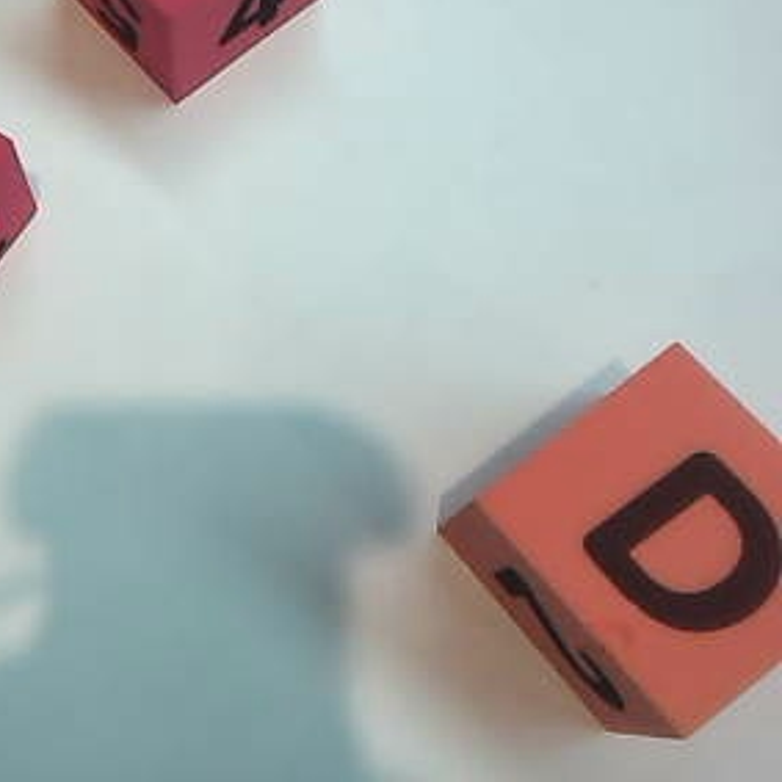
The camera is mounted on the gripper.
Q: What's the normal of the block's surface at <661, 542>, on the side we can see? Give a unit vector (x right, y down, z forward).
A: (0.11, -0.20, -0.97)
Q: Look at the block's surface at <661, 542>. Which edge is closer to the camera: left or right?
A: left
